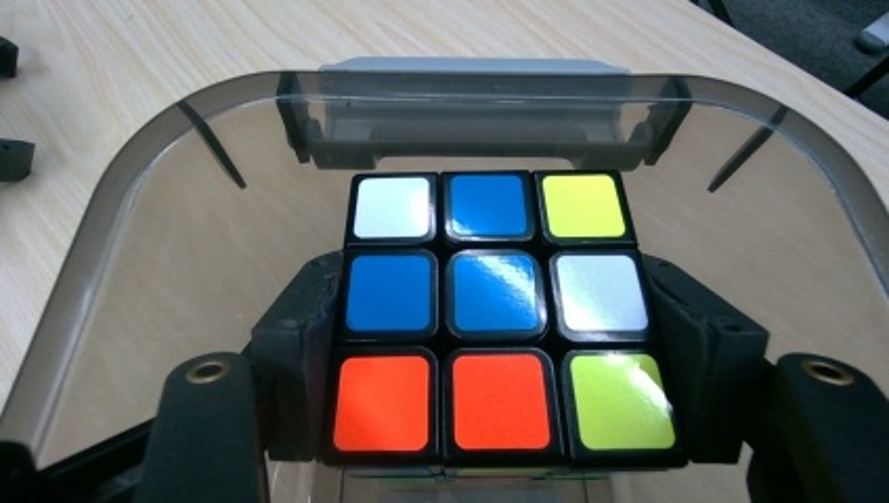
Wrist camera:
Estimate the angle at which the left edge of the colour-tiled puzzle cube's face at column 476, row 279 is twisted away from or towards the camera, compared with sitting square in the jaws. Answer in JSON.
{"direction": "away", "degrees": 2}
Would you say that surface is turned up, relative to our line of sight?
yes
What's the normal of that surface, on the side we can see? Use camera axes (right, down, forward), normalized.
x=-0.02, y=-0.50, z=-0.87
